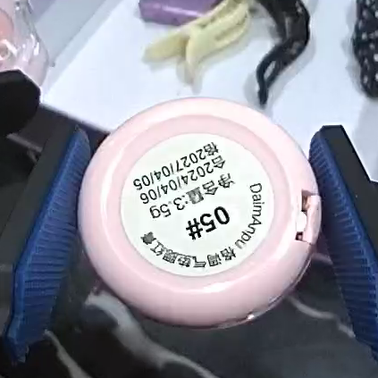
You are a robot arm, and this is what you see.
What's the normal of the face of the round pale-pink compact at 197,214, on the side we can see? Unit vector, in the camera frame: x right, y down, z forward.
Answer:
(-0.12, -0.28, -0.95)
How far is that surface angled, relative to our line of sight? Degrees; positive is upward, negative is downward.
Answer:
14
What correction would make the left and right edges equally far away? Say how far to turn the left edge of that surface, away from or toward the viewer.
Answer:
turn it toward the viewer by 6°
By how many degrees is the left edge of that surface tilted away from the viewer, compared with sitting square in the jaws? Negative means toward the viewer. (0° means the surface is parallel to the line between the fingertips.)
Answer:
6
